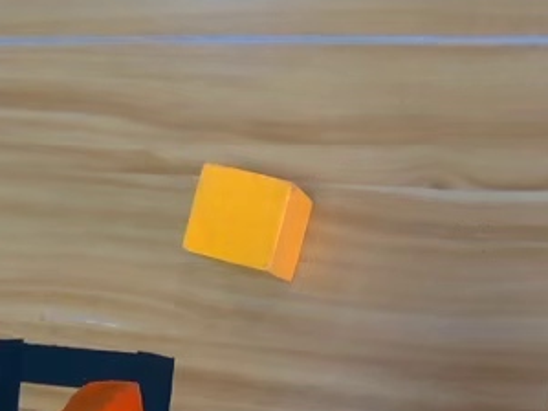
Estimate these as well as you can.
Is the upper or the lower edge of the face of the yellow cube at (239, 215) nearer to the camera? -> lower
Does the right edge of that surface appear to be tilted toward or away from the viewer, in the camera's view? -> toward
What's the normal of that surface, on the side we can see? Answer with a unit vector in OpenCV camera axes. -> [-0.28, -0.23, -0.93]
